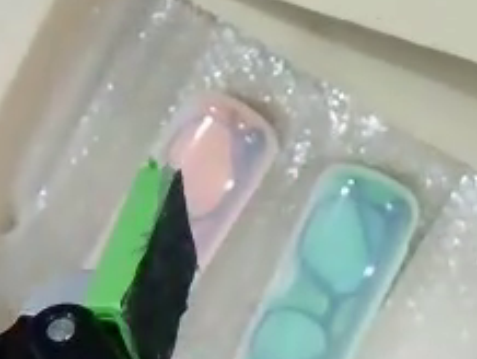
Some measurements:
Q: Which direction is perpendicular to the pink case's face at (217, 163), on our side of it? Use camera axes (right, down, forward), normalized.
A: x=-0.26, y=0.12, z=-0.96
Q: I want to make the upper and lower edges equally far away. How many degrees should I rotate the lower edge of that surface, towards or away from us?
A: Turn it 6° towards us.
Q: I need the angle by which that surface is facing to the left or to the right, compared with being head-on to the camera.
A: 16° to the left.
